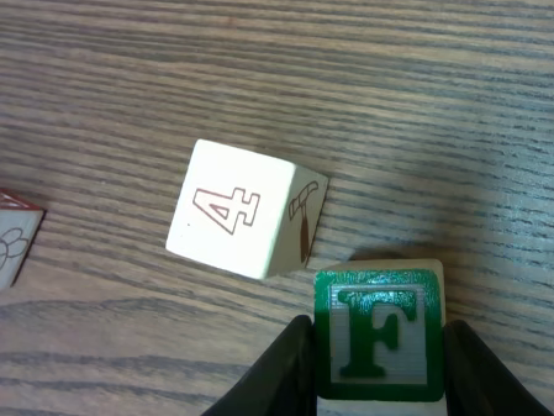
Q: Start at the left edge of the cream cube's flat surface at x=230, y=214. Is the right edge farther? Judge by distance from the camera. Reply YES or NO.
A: NO
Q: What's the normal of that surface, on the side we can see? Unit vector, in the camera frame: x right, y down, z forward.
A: [-0.42, -0.06, -0.91]
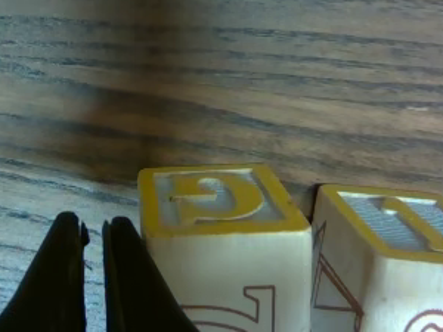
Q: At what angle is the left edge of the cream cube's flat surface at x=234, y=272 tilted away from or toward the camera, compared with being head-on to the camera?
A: 17° toward
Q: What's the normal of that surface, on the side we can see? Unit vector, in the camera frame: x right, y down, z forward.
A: [0.25, 0.27, -0.93]
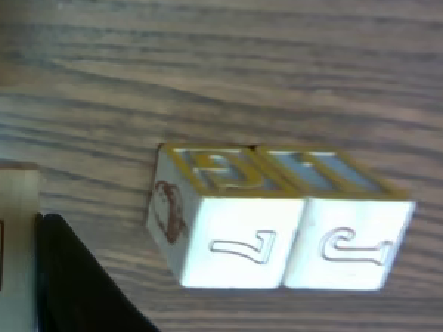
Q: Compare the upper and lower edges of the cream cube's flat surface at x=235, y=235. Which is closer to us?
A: upper
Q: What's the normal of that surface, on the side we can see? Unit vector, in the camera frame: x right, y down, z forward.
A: [0.43, 0.45, -0.78]
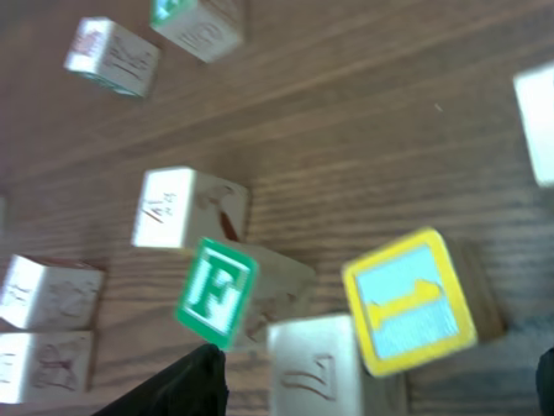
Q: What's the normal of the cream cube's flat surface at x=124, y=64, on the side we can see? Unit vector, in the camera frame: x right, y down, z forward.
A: [0.69, 0.25, -0.68]
